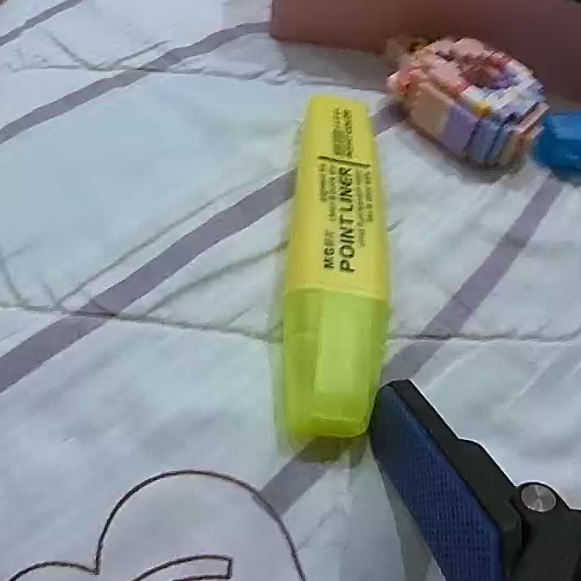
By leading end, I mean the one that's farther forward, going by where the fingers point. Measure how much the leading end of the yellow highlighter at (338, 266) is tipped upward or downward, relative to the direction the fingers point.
Up by 38 degrees.

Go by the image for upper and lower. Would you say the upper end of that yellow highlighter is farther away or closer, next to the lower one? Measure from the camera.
Farther away.

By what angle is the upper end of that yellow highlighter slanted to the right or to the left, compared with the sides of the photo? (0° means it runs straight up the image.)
Right by 1 degree.

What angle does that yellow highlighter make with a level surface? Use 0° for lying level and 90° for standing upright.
1 degree.

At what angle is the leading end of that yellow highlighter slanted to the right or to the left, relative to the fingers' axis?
Right by 17 degrees.

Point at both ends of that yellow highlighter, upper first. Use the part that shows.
(335, 95) and (328, 437)

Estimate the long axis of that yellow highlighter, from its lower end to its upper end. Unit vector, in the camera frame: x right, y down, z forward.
[0.07, -0.84, 0.54]

